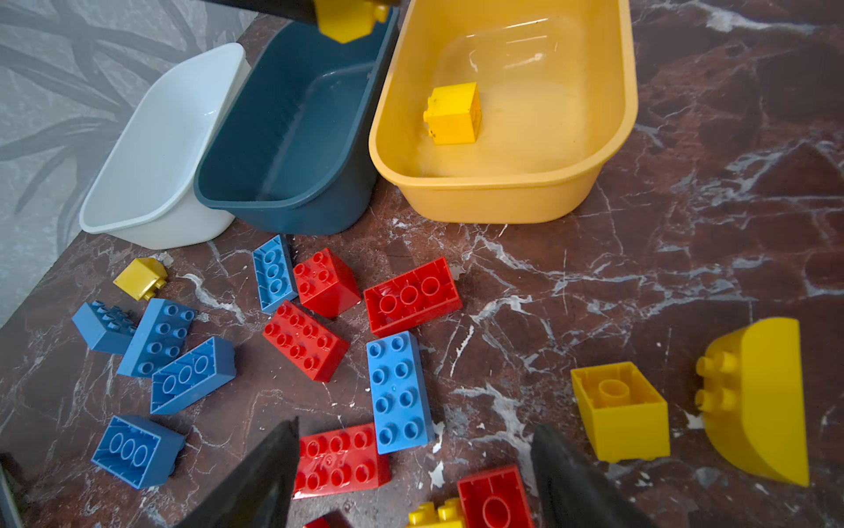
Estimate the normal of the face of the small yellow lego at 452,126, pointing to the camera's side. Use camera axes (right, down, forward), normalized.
x=-0.23, y=0.88, z=-0.41
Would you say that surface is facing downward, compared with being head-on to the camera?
yes
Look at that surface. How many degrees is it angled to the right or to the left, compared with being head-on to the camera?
to the left by 12°
